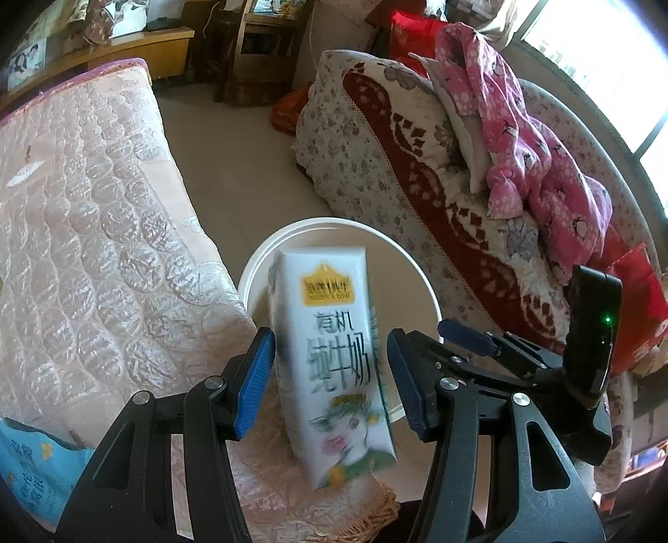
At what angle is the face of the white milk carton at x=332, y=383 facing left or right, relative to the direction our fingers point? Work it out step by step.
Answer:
Normal (right, down, forward): (0.21, -0.27, -0.94)
Fingers: (-0.02, -0.26, 0.97)
Result: 13° right
